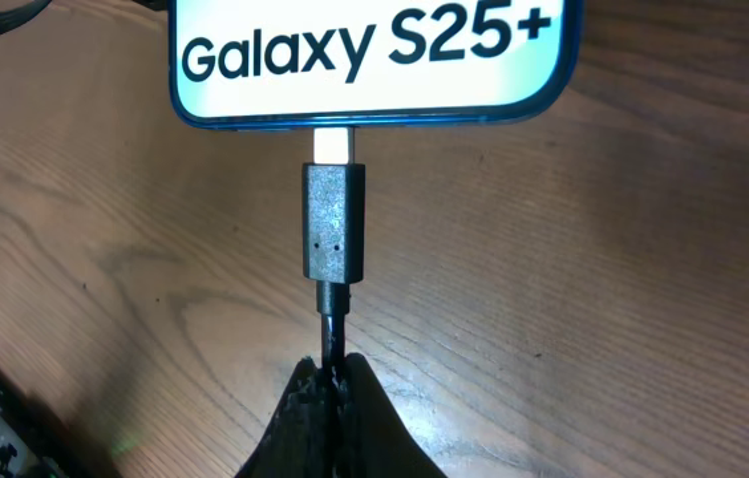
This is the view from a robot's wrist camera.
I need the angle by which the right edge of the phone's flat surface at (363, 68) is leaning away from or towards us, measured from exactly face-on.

16 degrees towards.

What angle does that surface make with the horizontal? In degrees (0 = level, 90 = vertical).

13 degrees.

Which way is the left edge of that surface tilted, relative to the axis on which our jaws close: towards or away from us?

Away.

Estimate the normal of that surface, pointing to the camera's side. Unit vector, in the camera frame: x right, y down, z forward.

(-0.23, 0.09, -0.97)

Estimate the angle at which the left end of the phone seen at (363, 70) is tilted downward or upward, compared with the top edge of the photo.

2 degrees down.

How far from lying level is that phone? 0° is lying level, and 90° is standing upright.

7 degrees.

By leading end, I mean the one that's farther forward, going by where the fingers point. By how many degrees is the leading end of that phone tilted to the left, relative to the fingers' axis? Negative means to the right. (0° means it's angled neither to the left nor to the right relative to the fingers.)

69

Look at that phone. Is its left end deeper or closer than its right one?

Deeper.

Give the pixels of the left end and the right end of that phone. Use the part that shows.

(168, 76) and (575, 65)

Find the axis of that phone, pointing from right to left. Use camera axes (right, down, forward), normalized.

(-0.97, -0.11, 0.23)

